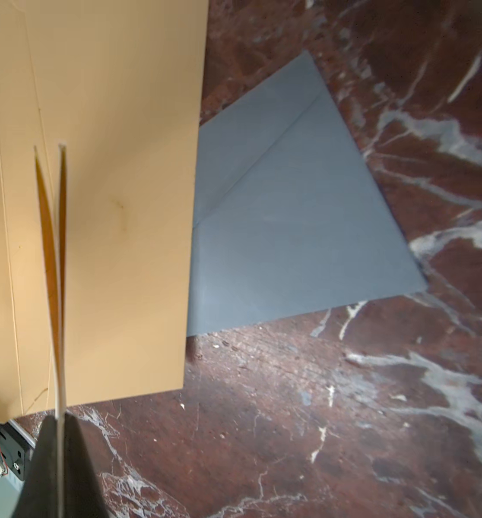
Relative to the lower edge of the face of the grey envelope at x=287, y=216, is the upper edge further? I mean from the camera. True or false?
false
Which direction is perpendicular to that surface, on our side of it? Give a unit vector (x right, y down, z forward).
(-0.15, 0.28, -0.95)
